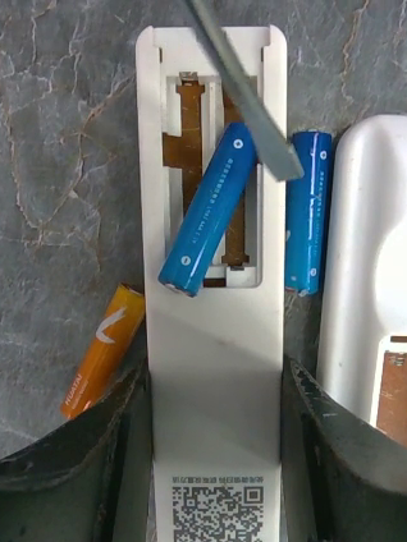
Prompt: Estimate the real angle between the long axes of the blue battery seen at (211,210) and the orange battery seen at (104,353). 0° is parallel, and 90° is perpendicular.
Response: 16°

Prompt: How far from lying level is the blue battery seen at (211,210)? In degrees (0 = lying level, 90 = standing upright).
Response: 12°

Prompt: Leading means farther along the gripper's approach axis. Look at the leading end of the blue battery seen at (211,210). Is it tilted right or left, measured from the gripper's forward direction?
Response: right

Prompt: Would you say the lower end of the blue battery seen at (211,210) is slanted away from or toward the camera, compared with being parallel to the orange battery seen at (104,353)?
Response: toward

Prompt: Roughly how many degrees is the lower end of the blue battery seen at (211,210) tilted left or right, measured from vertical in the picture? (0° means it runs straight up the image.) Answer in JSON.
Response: {"direction": "left", "degrees": 24}

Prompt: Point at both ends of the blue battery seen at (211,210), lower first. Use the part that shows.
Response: (175,290) and (249,126)

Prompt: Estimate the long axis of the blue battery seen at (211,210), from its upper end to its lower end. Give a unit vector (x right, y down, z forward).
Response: x=-0.41, y=0.91, z=-0.06

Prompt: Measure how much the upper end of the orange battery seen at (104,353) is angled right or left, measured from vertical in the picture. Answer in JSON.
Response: {"direction": "right", "degrees": 27}

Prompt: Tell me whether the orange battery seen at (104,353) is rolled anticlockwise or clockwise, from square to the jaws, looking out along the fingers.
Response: clockwise

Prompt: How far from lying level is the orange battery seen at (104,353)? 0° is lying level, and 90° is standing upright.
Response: 3°

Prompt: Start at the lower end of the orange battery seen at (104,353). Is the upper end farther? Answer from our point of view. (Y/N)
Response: N

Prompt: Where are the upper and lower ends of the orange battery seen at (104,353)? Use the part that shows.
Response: (136,291) and (71,419)

